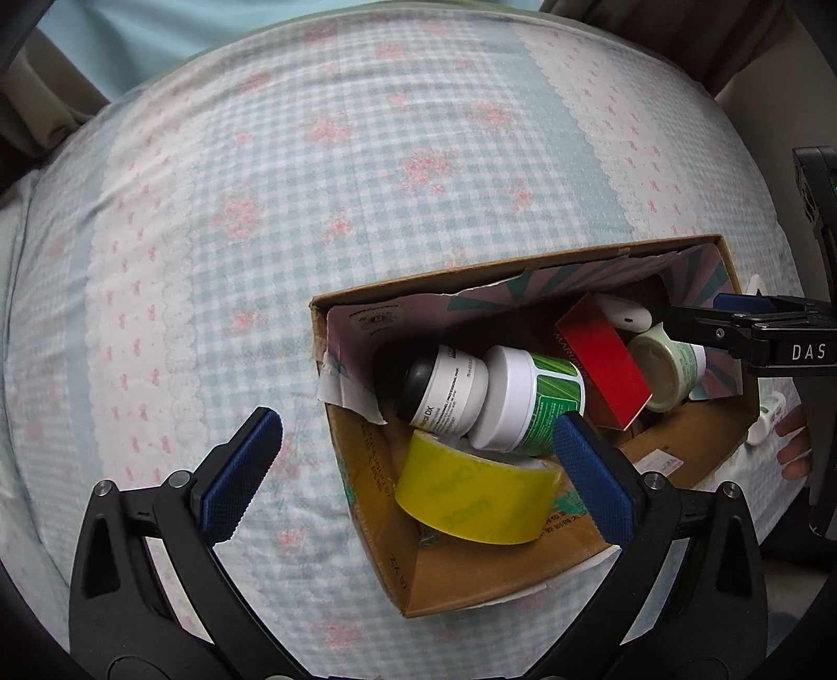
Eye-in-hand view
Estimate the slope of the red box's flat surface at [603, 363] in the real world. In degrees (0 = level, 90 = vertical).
3°

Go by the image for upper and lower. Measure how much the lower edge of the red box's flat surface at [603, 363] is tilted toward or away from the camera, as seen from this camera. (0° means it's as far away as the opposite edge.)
7° toward the camera

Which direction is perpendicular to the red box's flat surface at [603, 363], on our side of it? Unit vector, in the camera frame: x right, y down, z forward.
x=0.00, y=-0.17, z=-0.99

